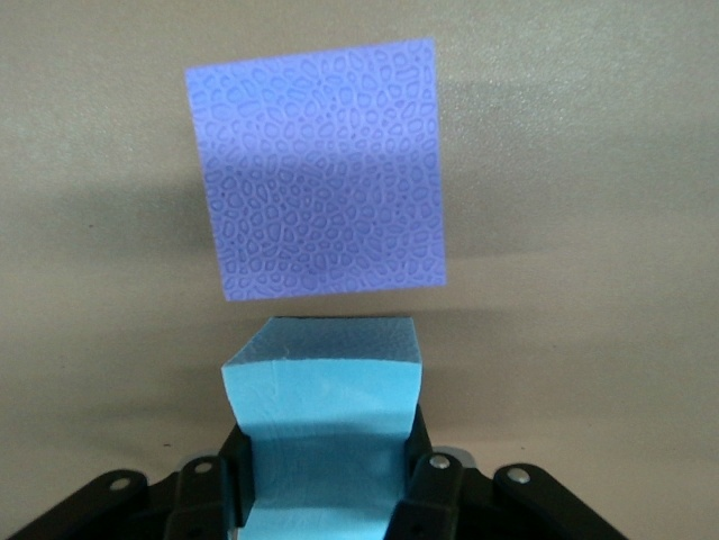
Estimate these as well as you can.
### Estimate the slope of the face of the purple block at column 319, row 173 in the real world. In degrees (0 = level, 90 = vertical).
0 degrees

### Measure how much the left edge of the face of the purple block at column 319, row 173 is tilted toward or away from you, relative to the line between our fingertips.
away from me by 4 degrees

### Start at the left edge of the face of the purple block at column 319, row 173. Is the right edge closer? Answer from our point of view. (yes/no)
yes

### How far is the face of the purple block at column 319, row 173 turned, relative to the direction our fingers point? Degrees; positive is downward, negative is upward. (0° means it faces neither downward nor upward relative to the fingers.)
9

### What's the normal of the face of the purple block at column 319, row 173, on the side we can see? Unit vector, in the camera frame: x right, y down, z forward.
[-0.07, 0.27, -0.96]

